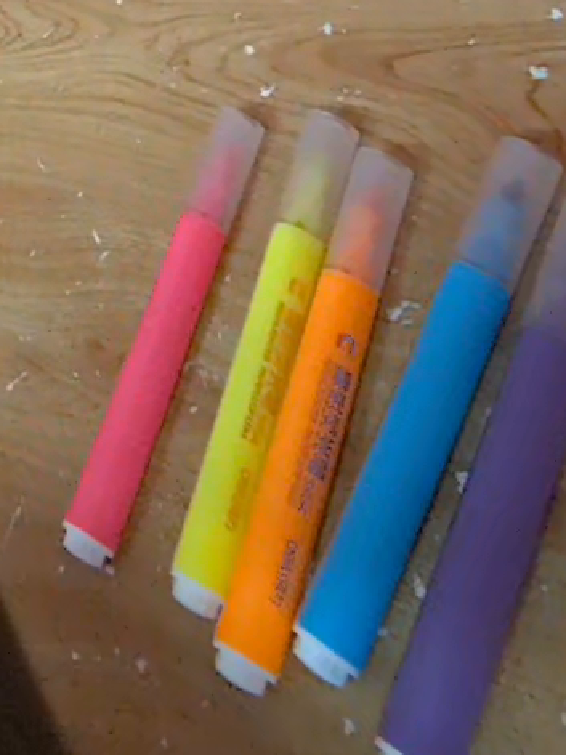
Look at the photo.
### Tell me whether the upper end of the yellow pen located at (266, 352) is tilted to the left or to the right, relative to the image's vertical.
To the right

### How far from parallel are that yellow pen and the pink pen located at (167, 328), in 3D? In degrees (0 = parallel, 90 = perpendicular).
4°

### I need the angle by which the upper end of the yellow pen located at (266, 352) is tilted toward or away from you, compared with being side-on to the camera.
14° away from me

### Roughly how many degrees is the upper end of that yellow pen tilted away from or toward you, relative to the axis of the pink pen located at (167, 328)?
3° away from me

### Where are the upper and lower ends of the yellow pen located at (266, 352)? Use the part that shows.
(334, 116) and (191, 610)

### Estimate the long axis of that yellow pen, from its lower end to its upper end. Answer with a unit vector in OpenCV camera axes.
x=0.34, y=-0.91, z=0.23

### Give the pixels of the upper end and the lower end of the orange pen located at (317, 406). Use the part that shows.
(386, 153) and (240, 688)

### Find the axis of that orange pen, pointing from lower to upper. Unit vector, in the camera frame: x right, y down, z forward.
x=0.35, y=-0.91, z=0.21

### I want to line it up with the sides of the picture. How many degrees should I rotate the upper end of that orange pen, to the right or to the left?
Turn it 15° to the left

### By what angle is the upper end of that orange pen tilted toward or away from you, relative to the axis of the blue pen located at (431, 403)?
4° away from me

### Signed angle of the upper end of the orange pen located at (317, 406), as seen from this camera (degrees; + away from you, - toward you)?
12

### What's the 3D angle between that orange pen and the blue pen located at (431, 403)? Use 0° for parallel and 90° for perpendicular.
9°

